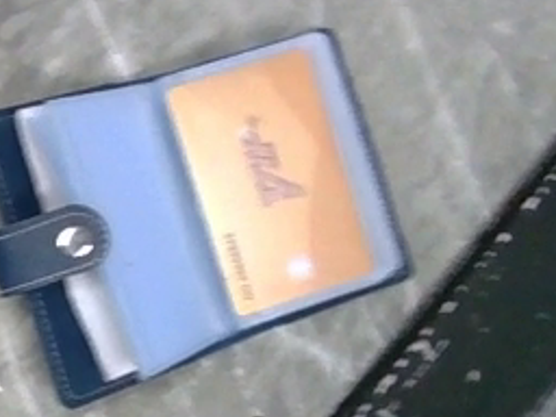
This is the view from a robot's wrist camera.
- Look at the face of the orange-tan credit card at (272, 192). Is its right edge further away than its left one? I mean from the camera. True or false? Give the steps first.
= Normal (right, down, forward): [0.33, -0.10, -0.94]
Result: True
